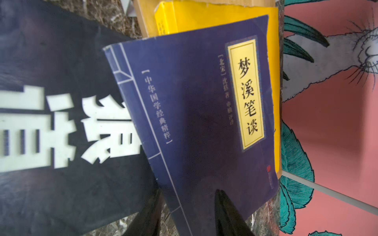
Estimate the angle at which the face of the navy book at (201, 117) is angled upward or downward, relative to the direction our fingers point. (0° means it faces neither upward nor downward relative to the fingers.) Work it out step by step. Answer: Normal (right, down, forward): [0.48, 0.12, -0.87]
Fingers: [-0.02, -0.42, 0.91]
Result: 17 deg up
